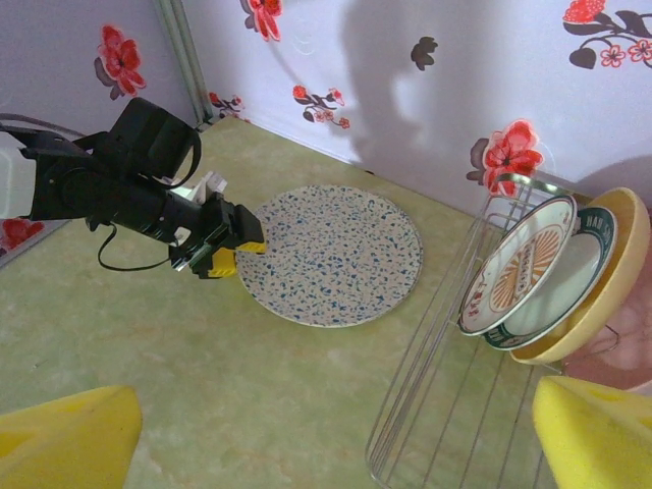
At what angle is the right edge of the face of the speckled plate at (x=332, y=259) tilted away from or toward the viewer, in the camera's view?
1° toward the viewer
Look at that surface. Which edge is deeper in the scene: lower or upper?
The upper edge
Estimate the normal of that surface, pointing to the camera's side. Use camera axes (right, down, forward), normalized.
x=-0.03, y=-0.64, z=-0.77
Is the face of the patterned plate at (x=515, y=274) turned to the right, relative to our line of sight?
No
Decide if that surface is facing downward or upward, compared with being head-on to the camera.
Upward
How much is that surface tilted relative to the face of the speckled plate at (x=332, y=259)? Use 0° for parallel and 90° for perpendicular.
70°
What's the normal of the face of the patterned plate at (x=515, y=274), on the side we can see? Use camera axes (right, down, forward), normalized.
x=-0.82, y=-0.57, z=0.05
